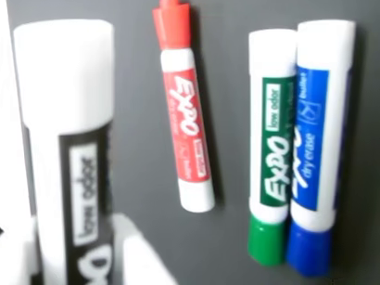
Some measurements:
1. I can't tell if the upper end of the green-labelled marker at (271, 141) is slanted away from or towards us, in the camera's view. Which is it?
towards
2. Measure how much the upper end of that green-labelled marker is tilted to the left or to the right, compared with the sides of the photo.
3 degrees right
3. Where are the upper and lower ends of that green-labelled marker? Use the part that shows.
(276, 29) and (265, 265)
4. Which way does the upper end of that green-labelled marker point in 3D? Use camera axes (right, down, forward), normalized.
(0.03, -0.93, -0.37)
